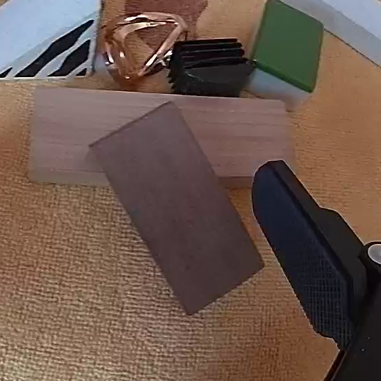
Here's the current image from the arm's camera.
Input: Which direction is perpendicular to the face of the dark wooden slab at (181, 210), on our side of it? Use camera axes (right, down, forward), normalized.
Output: [0.31, 0.10, -0.95]
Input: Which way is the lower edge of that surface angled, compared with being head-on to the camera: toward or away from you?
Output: Away
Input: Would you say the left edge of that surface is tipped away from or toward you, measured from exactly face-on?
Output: Toward
